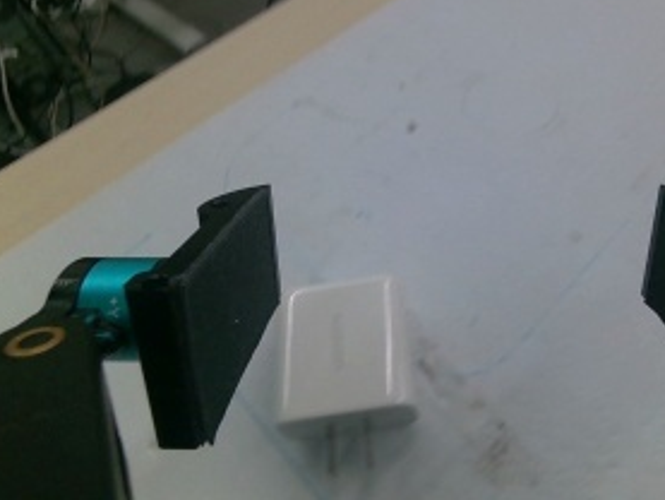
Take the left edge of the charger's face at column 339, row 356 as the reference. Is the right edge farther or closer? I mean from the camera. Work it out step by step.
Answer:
Normal (right, down, forward): [-0.24, -0.60, -0.76]
Result: closer
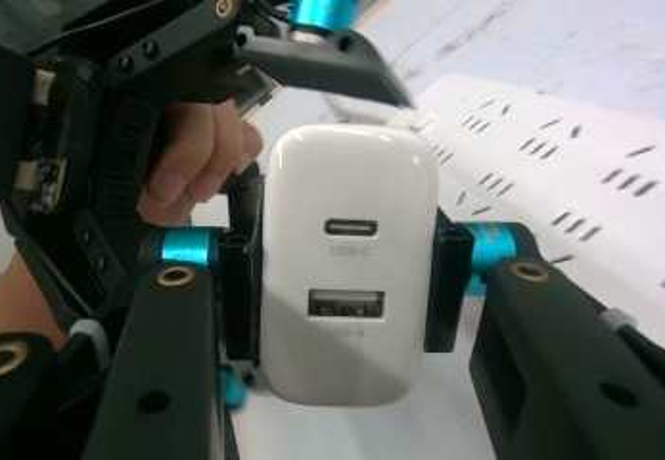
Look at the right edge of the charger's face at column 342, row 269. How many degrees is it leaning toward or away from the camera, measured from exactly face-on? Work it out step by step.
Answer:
Normal (right, down, forward): [0.06, 0.13, -0.99]
Result: away by 5 degrees
